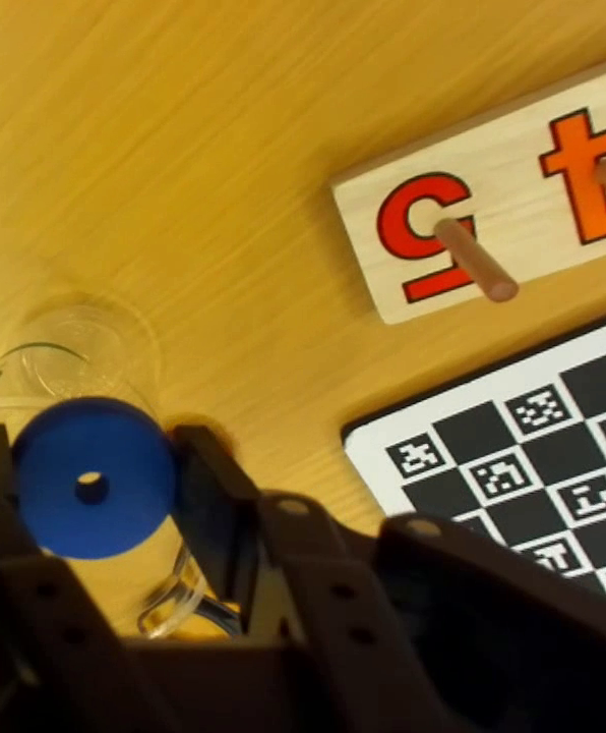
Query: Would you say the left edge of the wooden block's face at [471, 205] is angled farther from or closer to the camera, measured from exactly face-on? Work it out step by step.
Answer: Normal (right, down, forward): (0.13, 0.46, -0.88)
Result: Closer.
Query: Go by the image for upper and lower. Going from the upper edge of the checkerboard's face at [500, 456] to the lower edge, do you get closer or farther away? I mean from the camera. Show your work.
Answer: Normal (right, down, forward): (0.09, 0.43, -0.90)
Result: Farther away.
